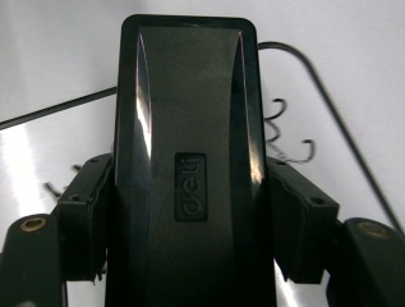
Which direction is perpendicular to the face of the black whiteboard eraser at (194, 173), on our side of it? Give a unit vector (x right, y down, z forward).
x=0.15, y=-0.20, z=-0.97
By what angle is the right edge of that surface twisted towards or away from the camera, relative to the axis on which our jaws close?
1 degree towards
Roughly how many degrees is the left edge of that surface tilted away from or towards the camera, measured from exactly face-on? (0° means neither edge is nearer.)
7 degrees towards
